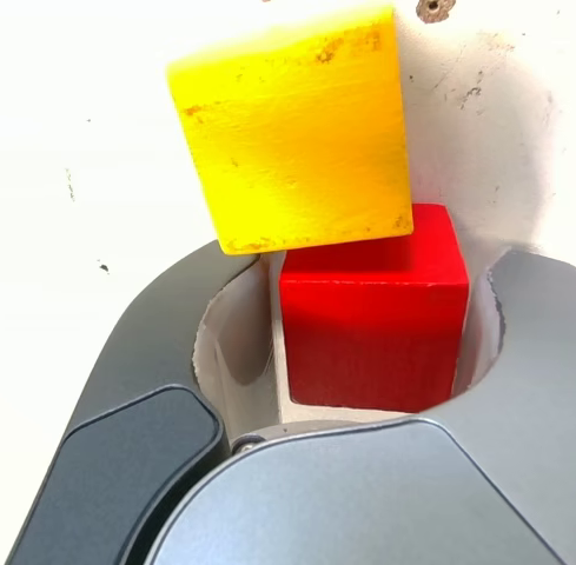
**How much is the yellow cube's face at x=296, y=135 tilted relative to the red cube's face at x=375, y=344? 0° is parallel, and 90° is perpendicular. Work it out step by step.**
Normal (right, down, forward): [-0.14, 0.55, -0.82]
Other normal: [-0.20, 0.48, -0.85]
Result: 5 degrees.

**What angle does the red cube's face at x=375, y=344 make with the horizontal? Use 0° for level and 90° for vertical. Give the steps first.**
Normal (right, down, forward): [-0.20, 0.48, -0.85]
Up: [-0.15, 0.54, -0.83]
Result: 5 degrees.

